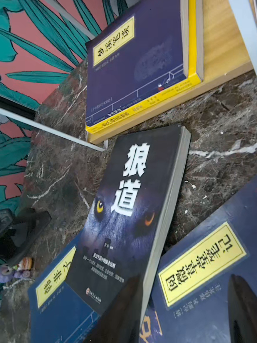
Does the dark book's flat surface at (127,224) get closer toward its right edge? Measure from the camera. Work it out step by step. Normal (right, down, forward): (-0.76, -0.37, -0.54)
Result: yes
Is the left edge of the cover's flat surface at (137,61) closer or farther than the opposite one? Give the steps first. Normal (right, down, forward): (-0.78, -0.14, -0.61)
Result: farther
